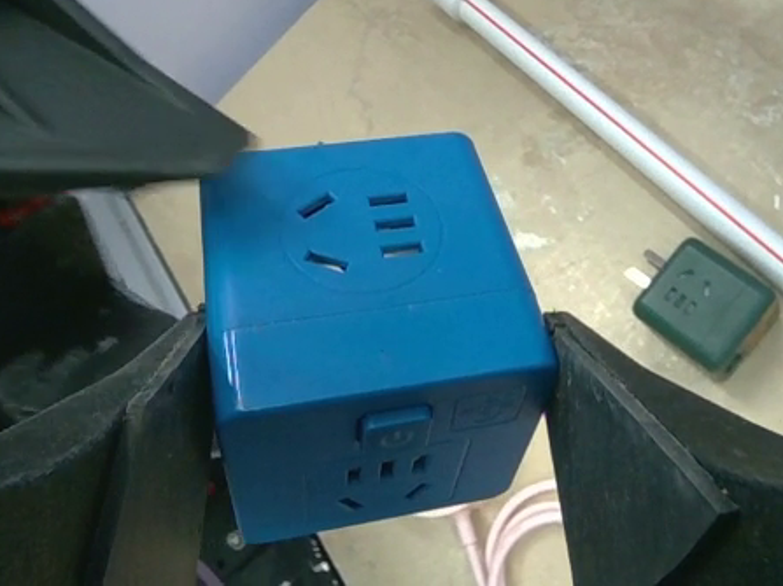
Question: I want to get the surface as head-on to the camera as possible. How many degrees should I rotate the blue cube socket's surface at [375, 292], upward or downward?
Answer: Turn it down by 35°.

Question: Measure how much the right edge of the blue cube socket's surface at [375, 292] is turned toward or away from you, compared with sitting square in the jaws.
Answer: Away by 2°.

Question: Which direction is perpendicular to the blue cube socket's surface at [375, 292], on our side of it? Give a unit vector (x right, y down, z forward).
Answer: x=0.03, y=-0.57, z=-0.82

